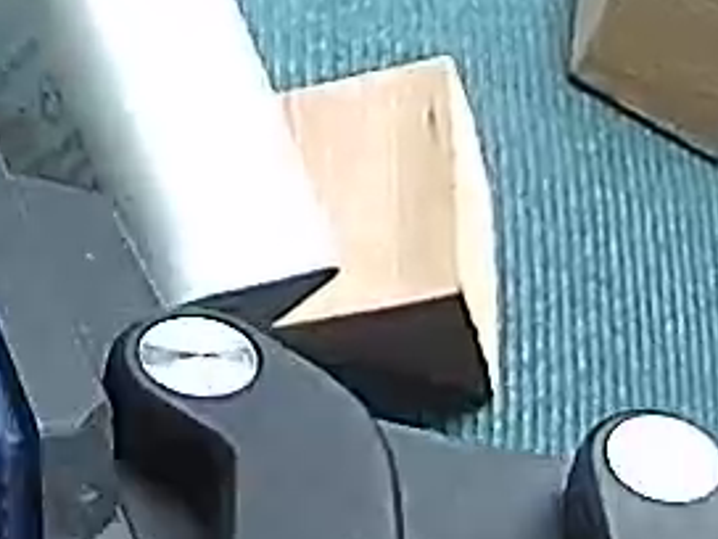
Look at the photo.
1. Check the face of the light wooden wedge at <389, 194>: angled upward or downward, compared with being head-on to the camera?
up
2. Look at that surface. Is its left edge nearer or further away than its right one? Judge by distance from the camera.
further away
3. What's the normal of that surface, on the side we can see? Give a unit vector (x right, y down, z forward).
(-0.17, -0.43, -0.89)
